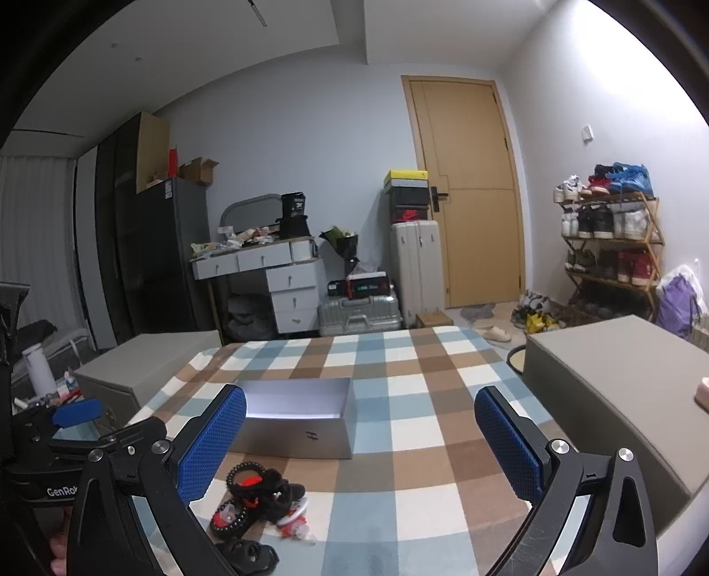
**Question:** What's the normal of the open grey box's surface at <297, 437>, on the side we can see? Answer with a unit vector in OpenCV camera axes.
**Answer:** (-0.07, 0.17, -0.98)

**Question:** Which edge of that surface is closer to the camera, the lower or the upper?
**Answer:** The upper edge.

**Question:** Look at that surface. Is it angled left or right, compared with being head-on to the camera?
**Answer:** Left.

